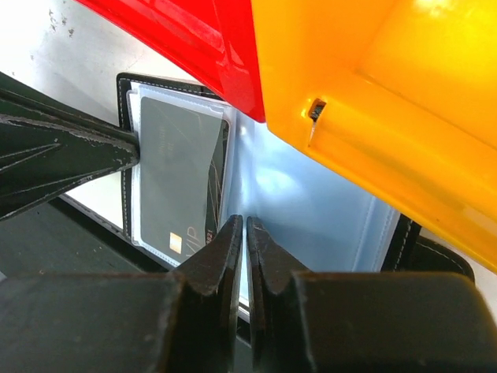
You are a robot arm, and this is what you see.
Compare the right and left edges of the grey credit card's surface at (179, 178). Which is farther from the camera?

The left edge.

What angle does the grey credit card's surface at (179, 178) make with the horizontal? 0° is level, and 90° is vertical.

2°.

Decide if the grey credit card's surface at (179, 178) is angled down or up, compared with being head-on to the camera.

Down.

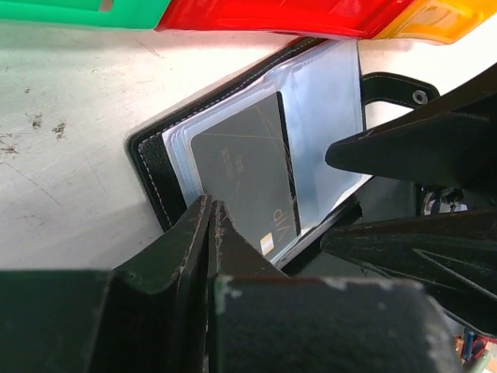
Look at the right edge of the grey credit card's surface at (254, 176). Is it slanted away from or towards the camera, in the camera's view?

Away from the camera.

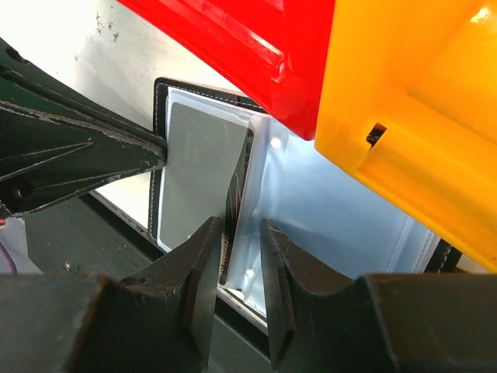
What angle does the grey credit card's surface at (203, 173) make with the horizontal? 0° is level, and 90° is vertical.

3°.

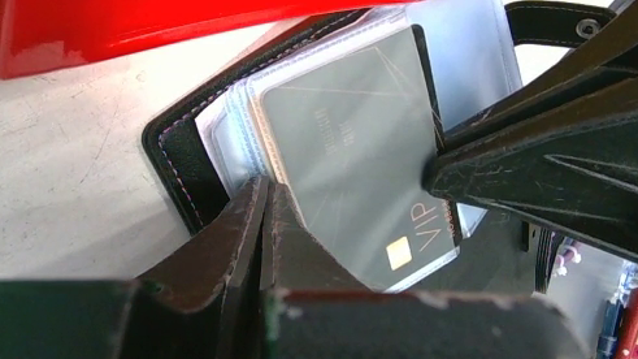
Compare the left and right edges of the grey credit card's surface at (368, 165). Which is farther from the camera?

The right edge.

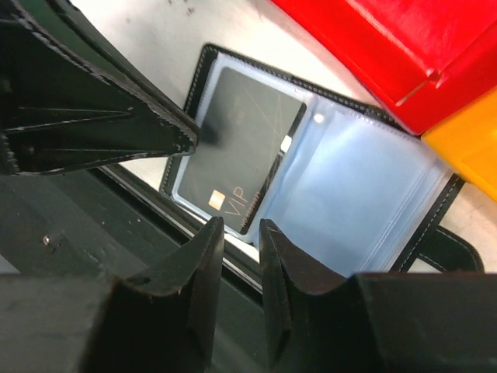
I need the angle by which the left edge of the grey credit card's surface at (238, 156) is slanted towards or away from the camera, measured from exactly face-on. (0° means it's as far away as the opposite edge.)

Away from the camera by 22°.

